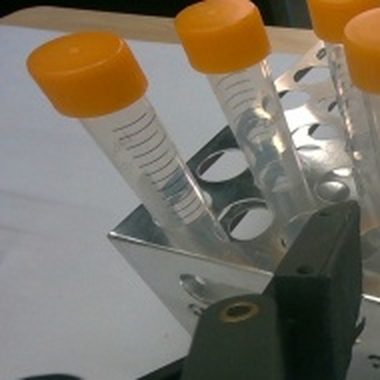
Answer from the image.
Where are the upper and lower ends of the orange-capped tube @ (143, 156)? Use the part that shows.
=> (62, 36) and (207, 252)
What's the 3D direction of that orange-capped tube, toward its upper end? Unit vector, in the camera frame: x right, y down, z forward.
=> (-0.35, -0.68, -0.64)
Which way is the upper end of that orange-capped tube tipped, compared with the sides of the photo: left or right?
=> Left
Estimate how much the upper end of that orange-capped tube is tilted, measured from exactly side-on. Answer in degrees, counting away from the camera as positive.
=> -36
